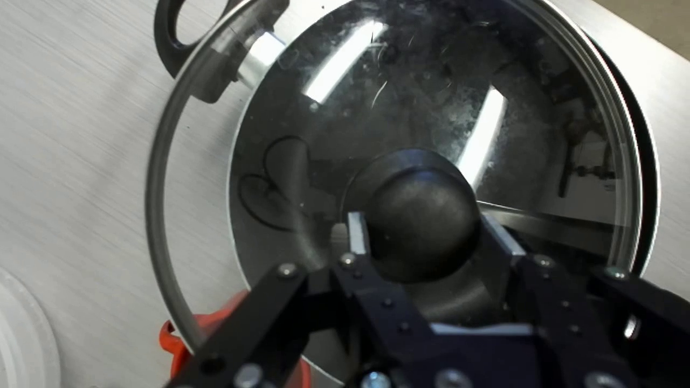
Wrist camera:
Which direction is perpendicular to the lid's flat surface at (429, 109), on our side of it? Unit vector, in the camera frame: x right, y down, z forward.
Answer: (0.05, 0.08, -1.00)
